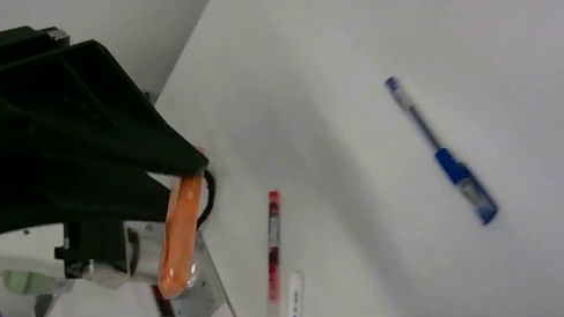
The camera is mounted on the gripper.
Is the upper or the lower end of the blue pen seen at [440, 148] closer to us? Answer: lower
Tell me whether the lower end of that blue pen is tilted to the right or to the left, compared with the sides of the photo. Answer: right
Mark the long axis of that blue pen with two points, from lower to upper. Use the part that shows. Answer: [493, 220] and [388, 79]
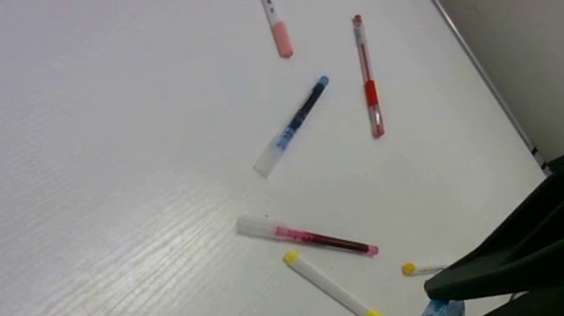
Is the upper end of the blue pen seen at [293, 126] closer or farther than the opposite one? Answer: farther
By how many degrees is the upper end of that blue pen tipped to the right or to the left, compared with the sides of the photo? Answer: 35° right
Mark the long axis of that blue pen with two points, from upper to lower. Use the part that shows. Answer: [327, 77] and [259, 173]
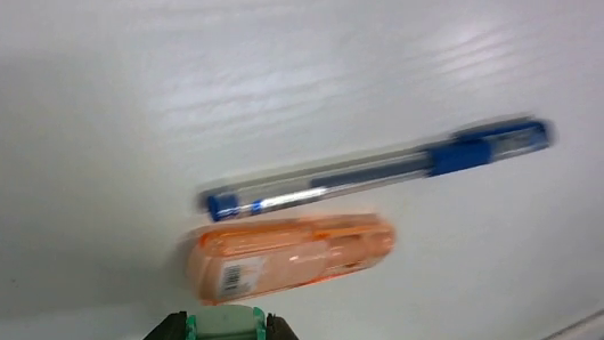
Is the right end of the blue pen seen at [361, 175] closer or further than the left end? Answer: further
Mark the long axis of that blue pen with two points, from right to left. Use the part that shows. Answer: [549, 132] and [208, 210]
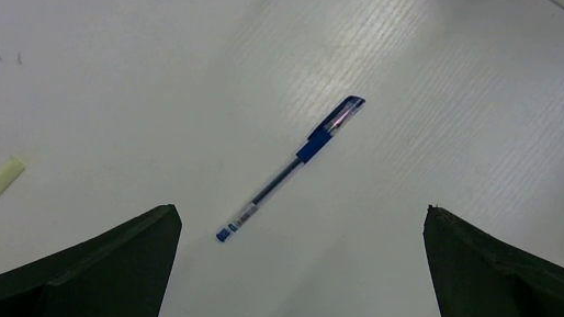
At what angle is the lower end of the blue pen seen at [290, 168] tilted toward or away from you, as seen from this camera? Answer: 2° away
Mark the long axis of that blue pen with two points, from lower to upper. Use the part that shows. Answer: [219, 241] and [360, 96]
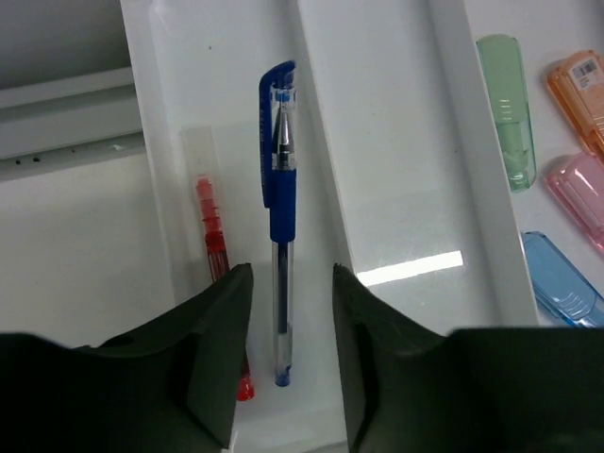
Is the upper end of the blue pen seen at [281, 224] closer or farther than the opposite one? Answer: closer
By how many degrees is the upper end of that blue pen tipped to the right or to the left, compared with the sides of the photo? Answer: 2° left
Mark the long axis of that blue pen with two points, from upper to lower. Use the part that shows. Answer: [276, 61] and [285, 386]
